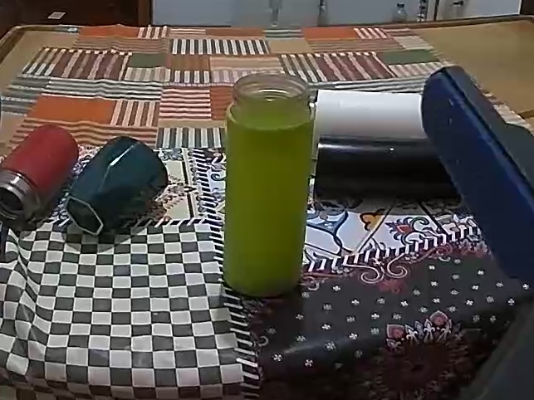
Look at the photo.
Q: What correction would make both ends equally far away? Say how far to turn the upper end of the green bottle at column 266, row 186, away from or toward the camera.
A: turn it 31 degrees away from the camera
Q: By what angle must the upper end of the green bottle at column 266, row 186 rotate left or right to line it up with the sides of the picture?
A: turn it 4 degrees left
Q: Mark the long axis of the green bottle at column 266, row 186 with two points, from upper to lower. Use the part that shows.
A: column 273, row 73 and column 258, row 296
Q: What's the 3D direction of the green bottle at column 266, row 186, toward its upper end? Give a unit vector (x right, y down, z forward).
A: [0.05, -0.85, -0.52]
